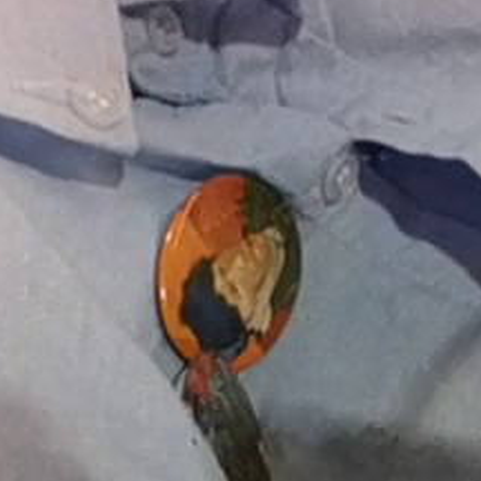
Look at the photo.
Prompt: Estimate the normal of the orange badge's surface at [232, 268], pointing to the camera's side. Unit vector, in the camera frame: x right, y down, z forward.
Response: [0.55, -0.14, -0.83]

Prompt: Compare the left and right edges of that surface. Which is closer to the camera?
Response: left

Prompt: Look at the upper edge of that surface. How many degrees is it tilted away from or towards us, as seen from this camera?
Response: 7 degrees away

